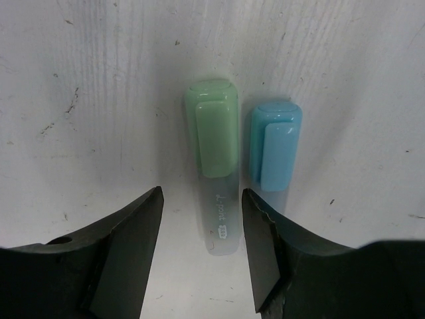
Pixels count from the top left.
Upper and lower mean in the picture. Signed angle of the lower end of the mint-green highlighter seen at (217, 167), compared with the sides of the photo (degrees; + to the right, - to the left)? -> 4
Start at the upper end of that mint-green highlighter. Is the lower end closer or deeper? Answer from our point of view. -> Deeper.
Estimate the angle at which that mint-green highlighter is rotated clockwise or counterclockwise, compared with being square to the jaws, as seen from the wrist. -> 4 deg counterclockwise.
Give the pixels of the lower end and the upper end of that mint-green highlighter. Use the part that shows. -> (223, 254) and (211, 80)
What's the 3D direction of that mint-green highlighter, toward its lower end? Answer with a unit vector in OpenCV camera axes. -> [0.07, 0.80, 0.59]
